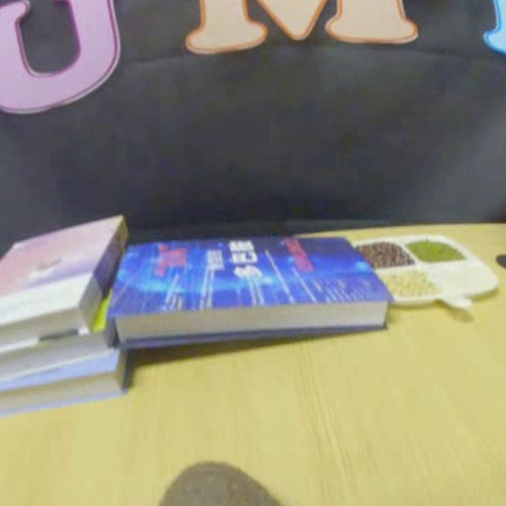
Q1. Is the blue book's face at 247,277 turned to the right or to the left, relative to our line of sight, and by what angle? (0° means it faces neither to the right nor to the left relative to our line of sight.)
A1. 1° to the right.

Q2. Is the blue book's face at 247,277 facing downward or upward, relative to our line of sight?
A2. Upward.

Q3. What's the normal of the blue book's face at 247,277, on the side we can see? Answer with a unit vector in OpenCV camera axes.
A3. [0.02, -0.91, -0.42]

